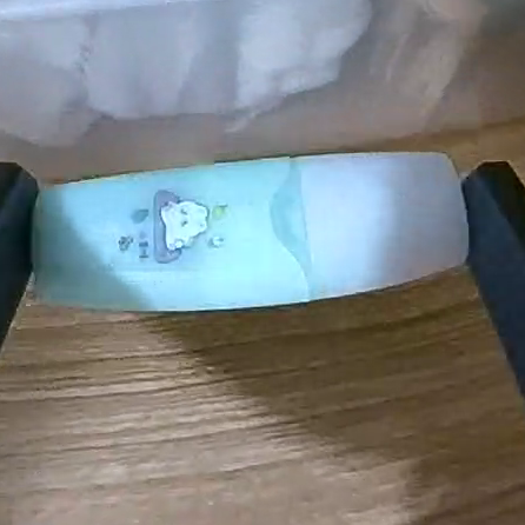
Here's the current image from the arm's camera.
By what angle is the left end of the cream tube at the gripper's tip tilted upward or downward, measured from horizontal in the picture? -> 5° downward
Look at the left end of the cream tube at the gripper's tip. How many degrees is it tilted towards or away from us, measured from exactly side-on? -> 1° towards us
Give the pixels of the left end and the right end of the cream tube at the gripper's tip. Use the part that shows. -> [31, 247] and [464, 209]
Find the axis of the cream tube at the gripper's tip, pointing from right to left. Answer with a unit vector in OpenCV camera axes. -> [-1.00, 0.09, -0.03]
